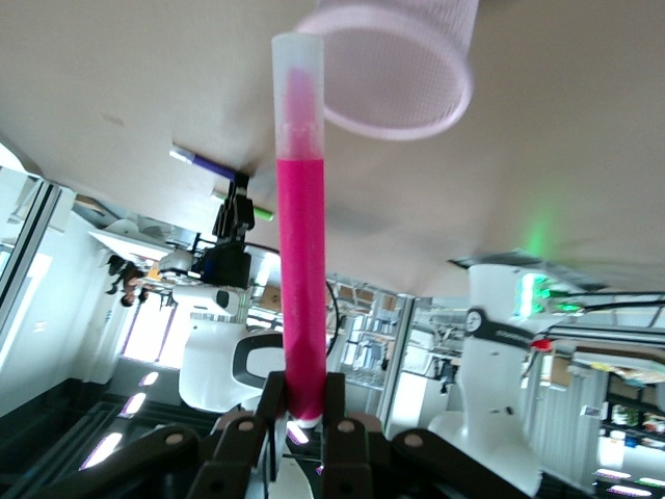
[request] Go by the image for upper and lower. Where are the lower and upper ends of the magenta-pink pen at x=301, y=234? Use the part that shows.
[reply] x=306, y=426 and x=297, y=34
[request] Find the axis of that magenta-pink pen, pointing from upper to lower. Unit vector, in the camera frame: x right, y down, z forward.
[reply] [0.00, 0.97, 0.24]
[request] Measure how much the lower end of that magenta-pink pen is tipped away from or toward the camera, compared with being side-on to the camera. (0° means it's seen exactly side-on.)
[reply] 14° away.
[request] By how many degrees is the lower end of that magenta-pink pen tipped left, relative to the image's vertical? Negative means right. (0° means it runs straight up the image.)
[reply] -1
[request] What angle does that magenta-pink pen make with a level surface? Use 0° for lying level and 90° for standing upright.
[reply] 61°.
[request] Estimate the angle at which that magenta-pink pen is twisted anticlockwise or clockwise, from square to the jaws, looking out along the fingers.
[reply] 0°.
